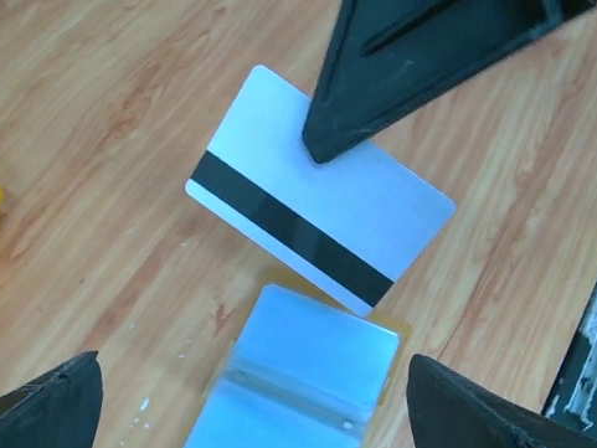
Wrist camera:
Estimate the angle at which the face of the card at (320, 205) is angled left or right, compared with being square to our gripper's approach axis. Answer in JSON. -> {"direction": "left", "degrees": 17}
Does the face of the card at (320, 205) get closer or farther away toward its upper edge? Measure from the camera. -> closer
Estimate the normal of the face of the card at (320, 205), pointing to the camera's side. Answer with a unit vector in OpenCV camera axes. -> x=-0.17, y=0.19, z=-0.97
